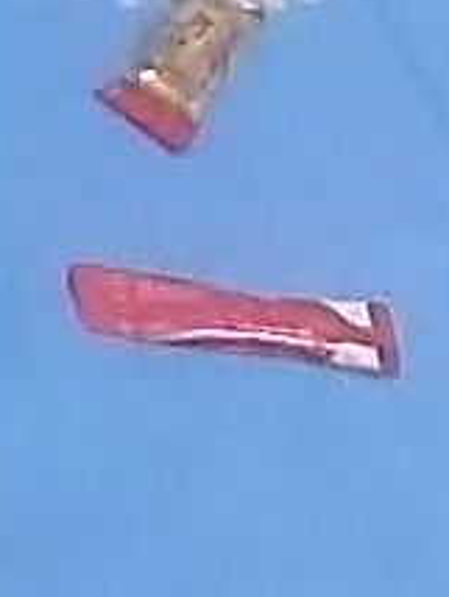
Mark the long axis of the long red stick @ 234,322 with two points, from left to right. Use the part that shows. 62,301 and 405,345
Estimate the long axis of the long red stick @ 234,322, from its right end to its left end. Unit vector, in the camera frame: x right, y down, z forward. (-0.92, -0.10, -0.38)
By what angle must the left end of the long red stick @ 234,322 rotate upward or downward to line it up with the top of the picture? turn it down by 7°
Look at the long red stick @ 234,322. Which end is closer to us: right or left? left
